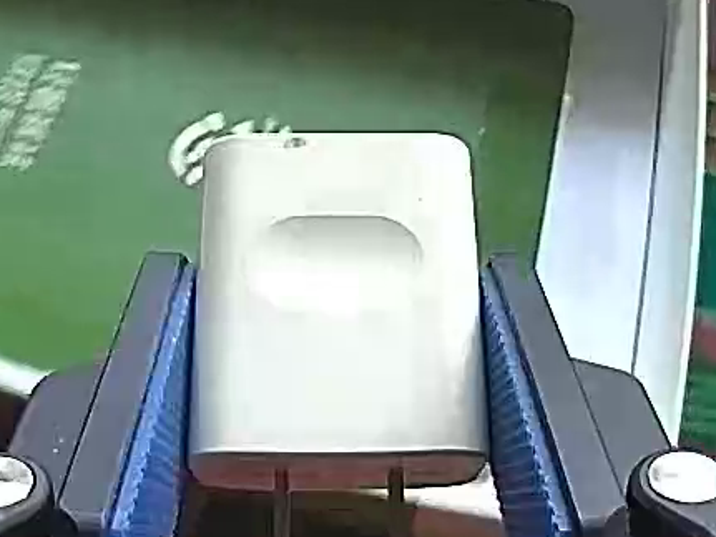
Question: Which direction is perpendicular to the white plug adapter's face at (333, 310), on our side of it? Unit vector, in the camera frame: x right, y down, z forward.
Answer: [0.00, -0.41, -0.91]

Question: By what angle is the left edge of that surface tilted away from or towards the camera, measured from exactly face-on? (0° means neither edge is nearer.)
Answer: away by 1°

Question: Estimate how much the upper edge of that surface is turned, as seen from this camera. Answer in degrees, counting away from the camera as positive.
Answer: 22

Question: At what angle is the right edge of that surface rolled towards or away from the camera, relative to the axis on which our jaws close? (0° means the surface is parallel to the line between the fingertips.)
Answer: towards by 2°

